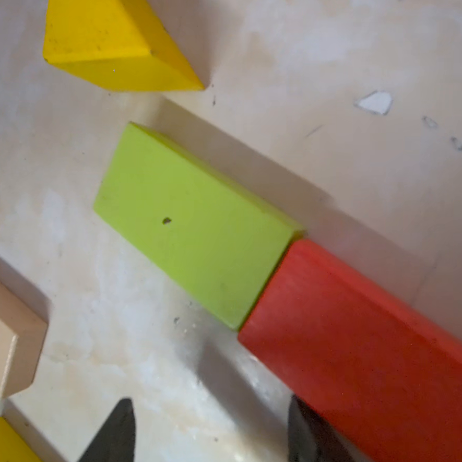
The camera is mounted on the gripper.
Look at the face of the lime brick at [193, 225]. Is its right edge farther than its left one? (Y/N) N
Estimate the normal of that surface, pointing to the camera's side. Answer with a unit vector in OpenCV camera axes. x=-0.40, y=0.03, z=-0.91
